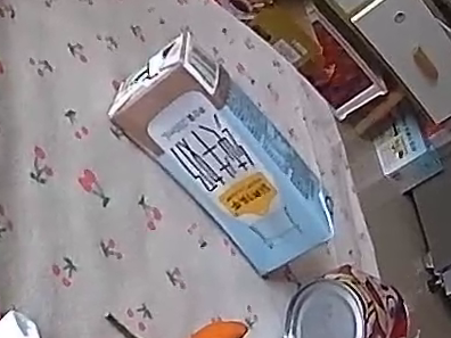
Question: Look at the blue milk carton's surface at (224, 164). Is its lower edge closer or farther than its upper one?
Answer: farther

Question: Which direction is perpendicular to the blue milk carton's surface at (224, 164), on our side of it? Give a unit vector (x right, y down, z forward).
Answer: x=-0.05, y=0.56, z=-0.83

